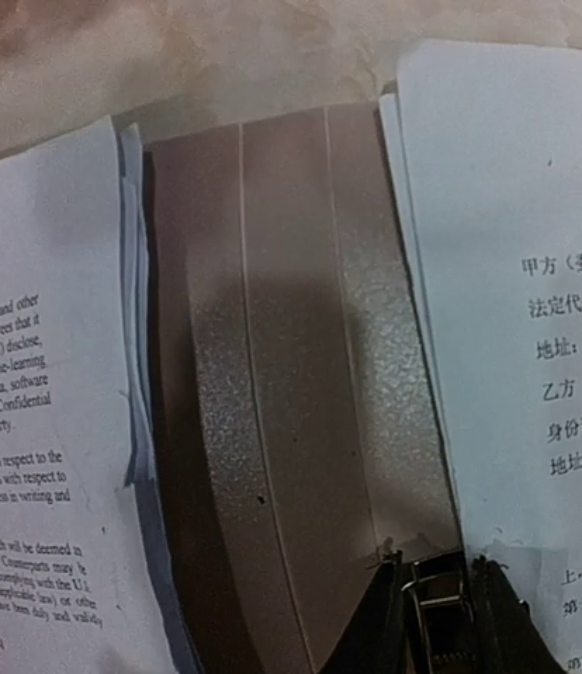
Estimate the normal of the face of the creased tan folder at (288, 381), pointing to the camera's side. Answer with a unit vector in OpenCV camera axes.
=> (-0.18, -0.11, -0.98)
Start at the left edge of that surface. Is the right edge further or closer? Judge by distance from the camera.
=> Closer.
